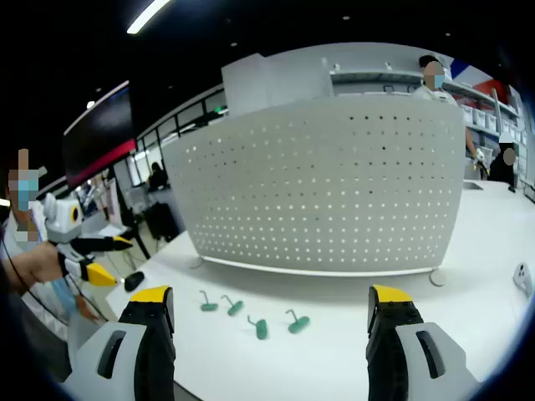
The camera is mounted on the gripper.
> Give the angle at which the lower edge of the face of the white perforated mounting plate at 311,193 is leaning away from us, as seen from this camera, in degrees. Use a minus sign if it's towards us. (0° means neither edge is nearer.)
22
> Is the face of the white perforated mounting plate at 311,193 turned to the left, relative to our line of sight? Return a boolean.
True
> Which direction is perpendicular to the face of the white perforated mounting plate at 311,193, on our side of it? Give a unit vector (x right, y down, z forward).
(-0.35, 0.41, -0.84)
